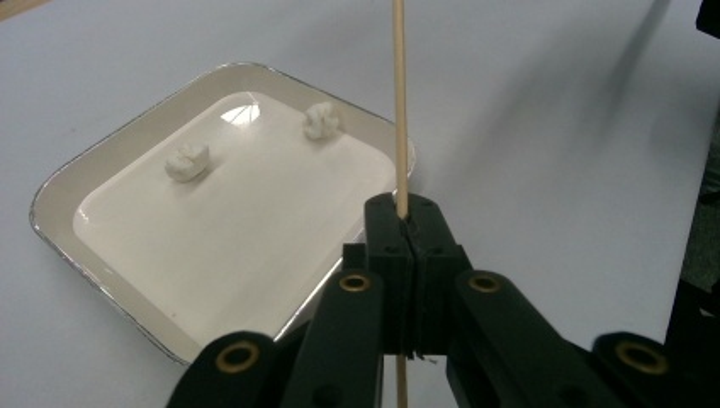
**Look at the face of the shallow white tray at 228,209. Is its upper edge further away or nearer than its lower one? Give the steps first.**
Normal (right, down, forward): [0.00, -0.58, -0.82]
Result: further away

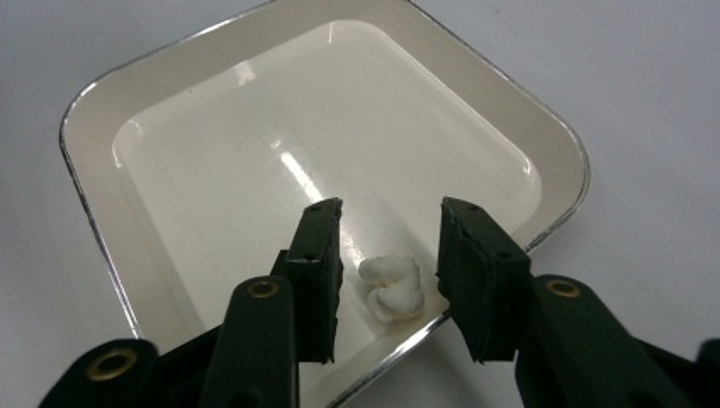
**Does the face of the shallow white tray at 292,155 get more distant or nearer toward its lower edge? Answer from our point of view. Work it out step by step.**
Normal (right, down, forward): [-0.02, -0.48, -0.88]
Result: nearer

